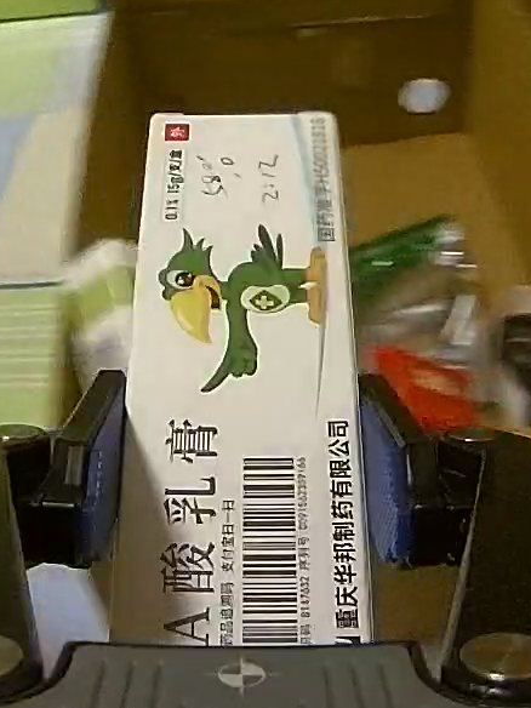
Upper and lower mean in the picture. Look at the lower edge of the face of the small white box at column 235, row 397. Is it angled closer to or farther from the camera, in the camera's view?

Closer to the camera.

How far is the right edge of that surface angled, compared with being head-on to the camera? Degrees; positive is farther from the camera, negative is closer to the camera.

0

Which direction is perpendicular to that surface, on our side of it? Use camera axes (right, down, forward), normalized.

[0.02, -0.50, -0.87]

